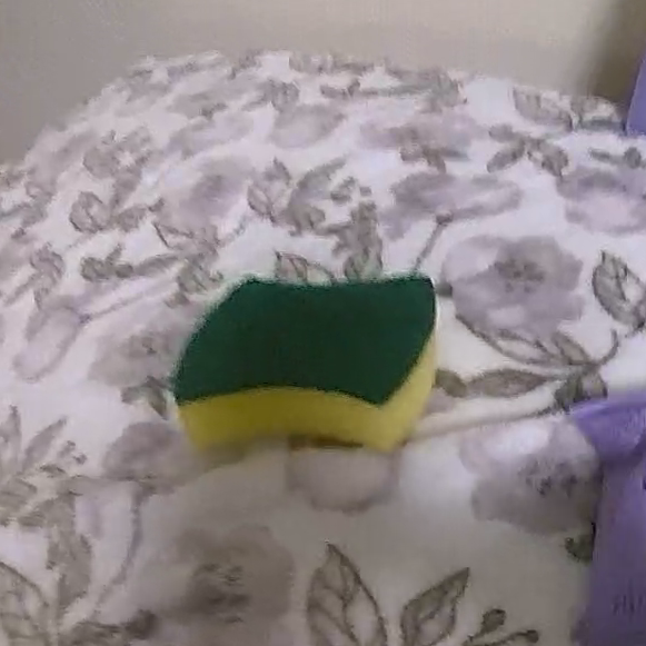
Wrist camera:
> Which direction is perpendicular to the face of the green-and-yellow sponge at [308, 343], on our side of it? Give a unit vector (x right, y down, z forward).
[-0.18, -0.76, -0.63]
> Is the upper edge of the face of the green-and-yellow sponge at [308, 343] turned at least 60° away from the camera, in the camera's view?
No.
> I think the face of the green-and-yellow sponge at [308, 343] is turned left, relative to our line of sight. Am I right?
Yes.
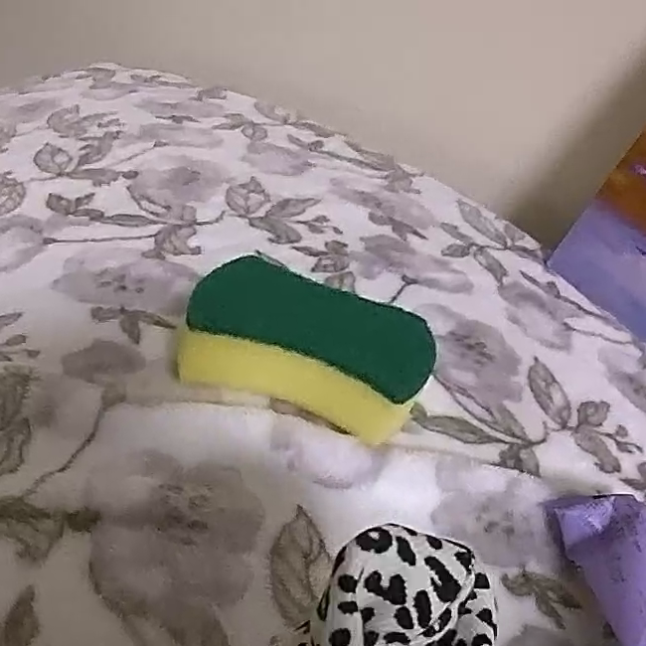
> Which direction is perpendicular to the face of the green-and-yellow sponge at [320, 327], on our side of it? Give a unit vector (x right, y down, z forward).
[0.29, -0.80, -0.53]
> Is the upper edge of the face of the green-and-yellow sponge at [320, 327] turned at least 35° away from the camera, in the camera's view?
Yes.
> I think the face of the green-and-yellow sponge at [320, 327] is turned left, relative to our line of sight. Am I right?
No.
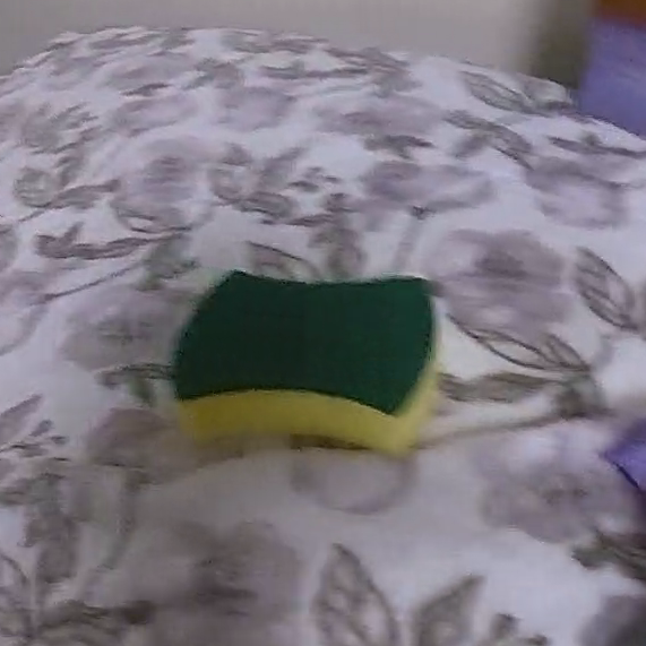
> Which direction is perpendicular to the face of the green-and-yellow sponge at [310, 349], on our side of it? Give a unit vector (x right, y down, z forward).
[-0.11, -0.72, -0.69]
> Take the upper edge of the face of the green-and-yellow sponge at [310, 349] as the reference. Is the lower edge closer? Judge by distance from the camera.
Yes.
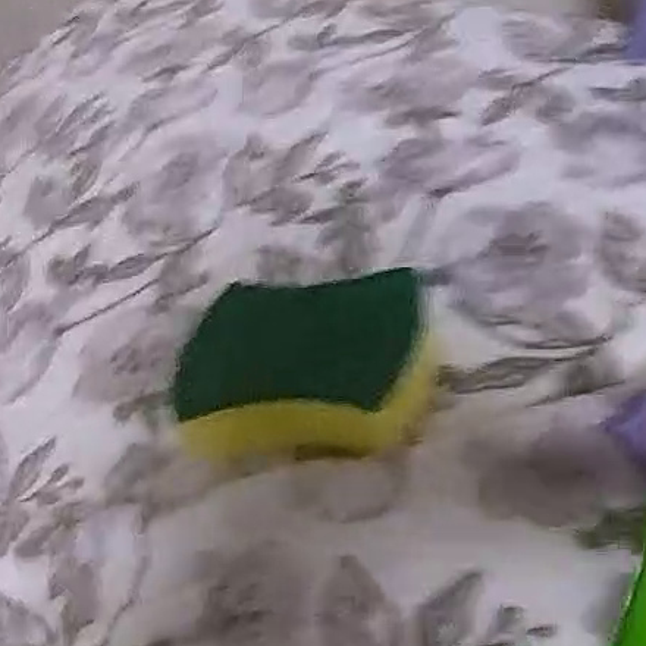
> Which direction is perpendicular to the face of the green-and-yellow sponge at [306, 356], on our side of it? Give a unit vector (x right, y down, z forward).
[-0.27, -0.71, -0.65]
